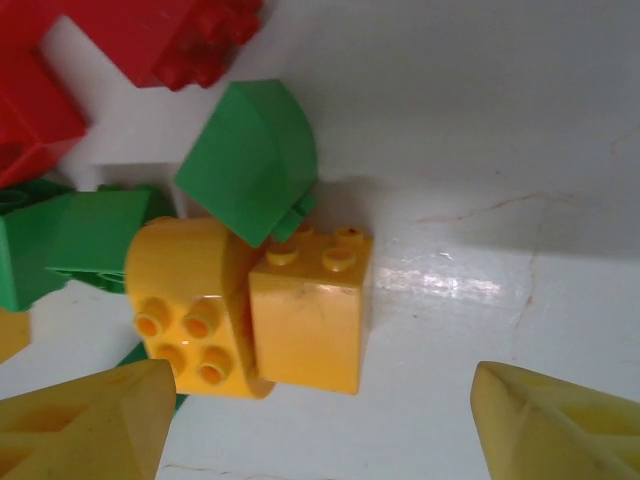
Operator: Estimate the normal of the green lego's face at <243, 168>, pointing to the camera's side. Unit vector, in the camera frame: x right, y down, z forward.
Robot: (-0.19, 0.37, -0.91)
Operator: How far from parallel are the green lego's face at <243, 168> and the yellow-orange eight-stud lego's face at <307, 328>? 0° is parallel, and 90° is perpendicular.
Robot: 4°
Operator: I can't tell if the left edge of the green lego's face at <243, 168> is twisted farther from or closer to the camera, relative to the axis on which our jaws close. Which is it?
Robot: farther from the camera
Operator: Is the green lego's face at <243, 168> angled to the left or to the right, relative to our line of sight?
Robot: to the left
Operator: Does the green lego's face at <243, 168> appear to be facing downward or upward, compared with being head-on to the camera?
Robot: downward
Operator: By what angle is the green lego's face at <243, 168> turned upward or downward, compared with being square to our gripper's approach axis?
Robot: upward by 4°
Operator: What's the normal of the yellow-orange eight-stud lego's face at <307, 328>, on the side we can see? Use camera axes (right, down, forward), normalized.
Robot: (-0.23, 0.41, -0.88)
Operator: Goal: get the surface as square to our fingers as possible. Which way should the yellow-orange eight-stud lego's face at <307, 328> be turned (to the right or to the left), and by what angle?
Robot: turn it to the right by 13°
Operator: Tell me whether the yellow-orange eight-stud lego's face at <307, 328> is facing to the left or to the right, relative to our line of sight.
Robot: to the left
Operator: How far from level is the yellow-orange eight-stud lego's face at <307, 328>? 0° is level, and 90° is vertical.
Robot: 2°
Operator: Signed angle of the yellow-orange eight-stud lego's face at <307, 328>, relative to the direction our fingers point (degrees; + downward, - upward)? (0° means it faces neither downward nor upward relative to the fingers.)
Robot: -1
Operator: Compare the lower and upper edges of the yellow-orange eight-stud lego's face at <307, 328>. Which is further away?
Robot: the lower edge
